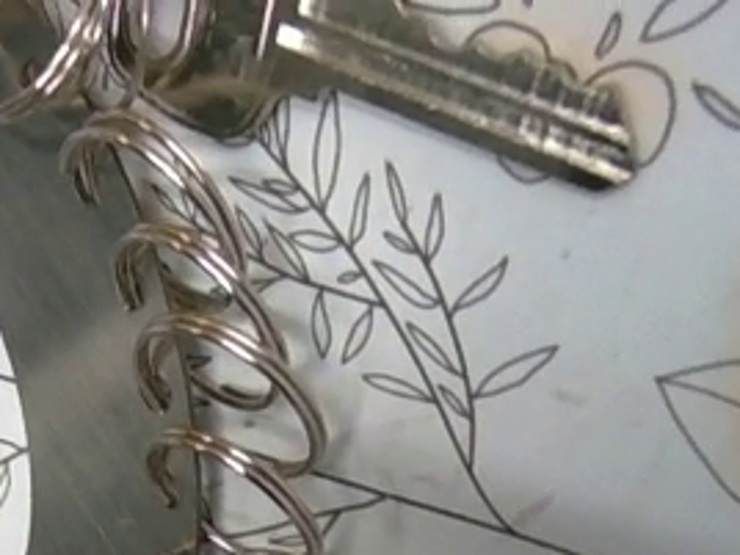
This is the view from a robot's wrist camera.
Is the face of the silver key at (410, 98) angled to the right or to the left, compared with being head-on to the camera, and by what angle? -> 25° to the left
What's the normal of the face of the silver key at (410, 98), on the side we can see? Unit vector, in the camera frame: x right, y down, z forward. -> (-0.44, 0.15, -0.88)
